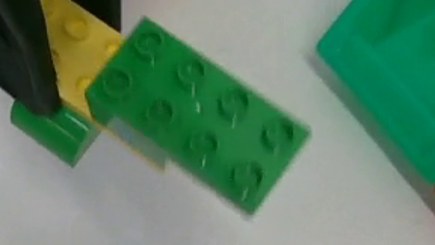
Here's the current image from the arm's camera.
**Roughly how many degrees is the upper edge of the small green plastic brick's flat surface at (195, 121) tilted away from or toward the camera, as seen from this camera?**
away by 19°

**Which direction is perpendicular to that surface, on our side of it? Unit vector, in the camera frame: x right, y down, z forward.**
(0.11, -0.32, -0.94)

